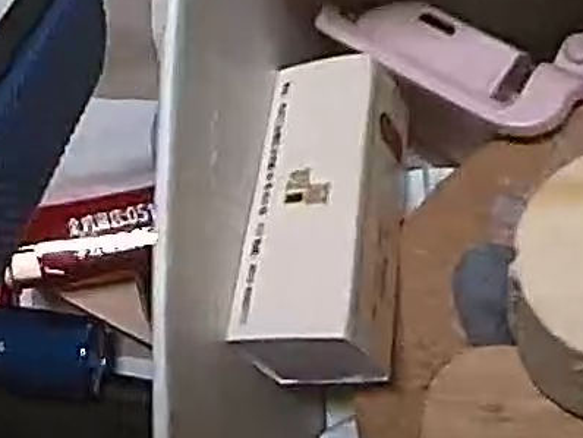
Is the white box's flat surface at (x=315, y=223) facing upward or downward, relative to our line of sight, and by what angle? Up by 28 deg
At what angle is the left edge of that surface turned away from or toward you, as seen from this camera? Away by 20 deg
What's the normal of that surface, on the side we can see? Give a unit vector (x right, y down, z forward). x=-0.33, y=-0.46, z=-0.83
